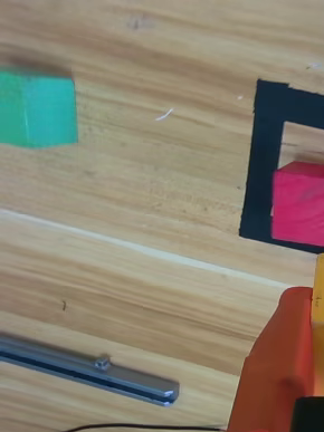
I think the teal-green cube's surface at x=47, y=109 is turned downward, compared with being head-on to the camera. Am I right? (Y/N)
Y
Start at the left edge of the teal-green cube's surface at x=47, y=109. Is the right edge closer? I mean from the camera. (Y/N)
N
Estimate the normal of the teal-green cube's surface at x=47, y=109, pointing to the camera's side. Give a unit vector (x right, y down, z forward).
x=0.87, y=0.18, z=-0.47
